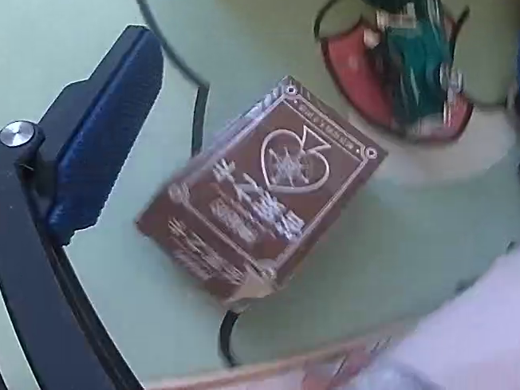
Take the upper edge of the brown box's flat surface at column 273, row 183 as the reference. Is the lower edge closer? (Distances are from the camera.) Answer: yep
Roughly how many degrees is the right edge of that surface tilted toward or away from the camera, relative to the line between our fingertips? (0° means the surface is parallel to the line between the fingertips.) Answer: away by 15 deg
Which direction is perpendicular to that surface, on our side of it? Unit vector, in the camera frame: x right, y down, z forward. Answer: (0.15, -0.28, -0.95)
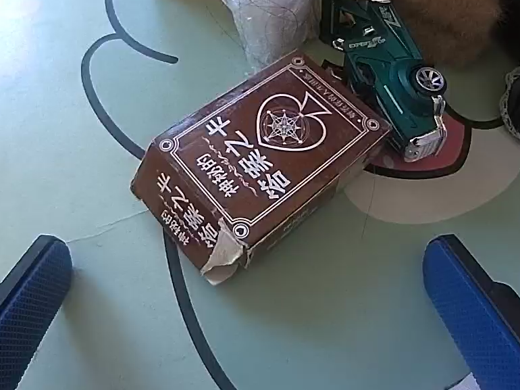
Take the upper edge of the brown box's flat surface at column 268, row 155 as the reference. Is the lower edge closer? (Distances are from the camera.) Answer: yep
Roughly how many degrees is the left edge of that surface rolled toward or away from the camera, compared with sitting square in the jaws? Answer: toward by 4 deg
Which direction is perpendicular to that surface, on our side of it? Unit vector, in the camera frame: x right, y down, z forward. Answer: (0.10, -0.39, -0.91)
